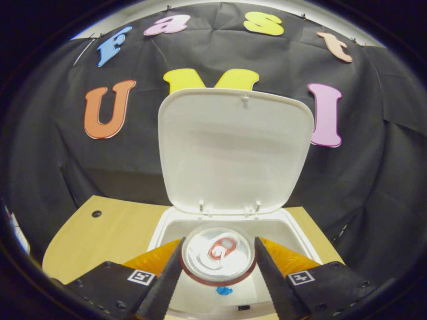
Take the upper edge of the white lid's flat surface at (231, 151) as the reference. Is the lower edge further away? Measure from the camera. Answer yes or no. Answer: yes
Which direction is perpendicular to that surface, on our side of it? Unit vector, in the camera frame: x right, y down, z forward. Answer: x=-0.02, y=0.42, z=-0.91
